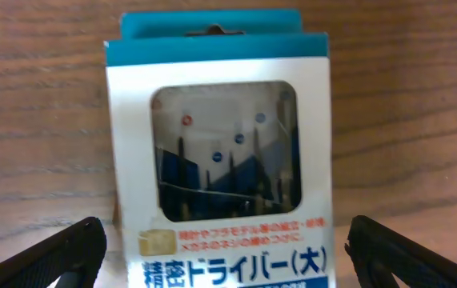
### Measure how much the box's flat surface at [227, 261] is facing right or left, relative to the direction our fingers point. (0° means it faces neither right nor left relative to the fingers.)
5 degrees right

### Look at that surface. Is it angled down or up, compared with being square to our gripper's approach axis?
up

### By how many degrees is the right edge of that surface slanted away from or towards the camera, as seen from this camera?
6 degrees away from the camera

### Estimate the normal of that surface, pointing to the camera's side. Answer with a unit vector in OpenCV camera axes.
[0.11, 0.05, -0.99]

